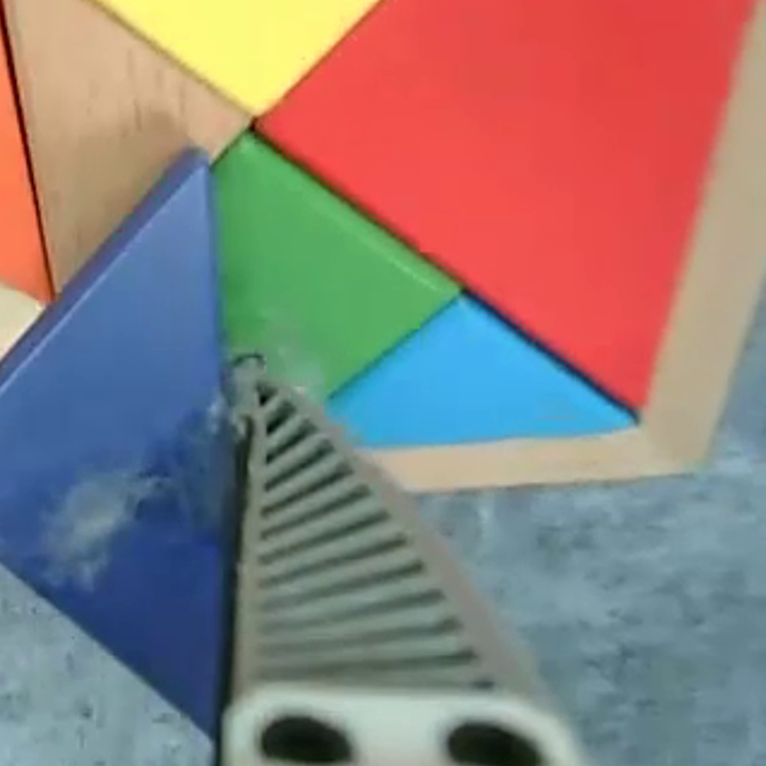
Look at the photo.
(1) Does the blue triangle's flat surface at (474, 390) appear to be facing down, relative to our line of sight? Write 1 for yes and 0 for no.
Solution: 1
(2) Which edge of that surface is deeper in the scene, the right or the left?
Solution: right
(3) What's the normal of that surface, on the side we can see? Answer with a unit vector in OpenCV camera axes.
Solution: (0.22, 0.68, -0.70)
